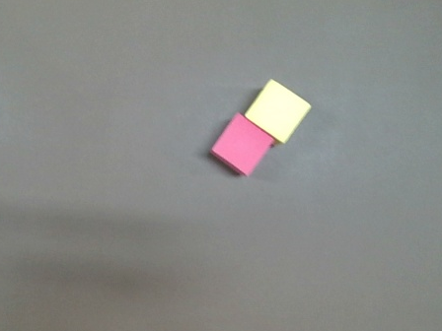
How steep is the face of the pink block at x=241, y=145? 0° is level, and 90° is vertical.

5°.

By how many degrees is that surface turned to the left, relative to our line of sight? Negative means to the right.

-11

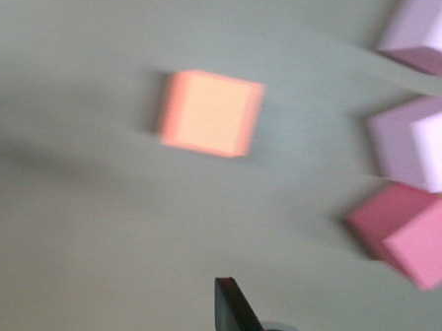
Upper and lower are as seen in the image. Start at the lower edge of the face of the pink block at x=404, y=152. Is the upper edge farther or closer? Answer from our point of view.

Closer.

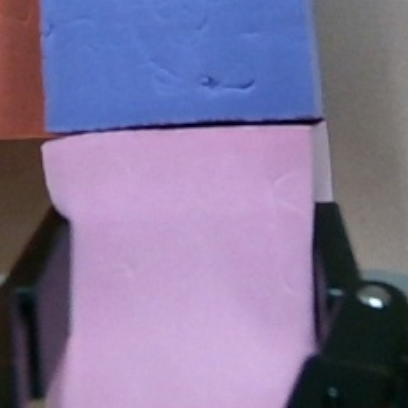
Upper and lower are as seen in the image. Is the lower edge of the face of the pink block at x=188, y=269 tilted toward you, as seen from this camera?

No.

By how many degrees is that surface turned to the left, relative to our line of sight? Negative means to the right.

10

